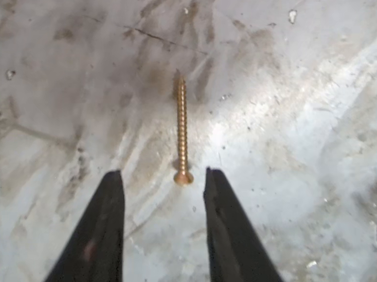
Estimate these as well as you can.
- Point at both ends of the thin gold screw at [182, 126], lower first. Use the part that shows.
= [183, 185] and [180, 72]
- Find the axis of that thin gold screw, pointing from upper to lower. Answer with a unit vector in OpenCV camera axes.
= x=0.02, y=0.86, z=0.52
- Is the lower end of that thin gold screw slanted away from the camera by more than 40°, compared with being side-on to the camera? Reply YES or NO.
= NO
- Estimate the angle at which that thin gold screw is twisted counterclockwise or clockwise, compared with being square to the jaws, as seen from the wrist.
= Counterclockwise by 2°
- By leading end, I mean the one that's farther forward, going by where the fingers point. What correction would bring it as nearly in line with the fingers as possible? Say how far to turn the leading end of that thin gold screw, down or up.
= Turn it down by 73°
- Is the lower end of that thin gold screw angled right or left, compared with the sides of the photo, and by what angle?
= Right by 2°
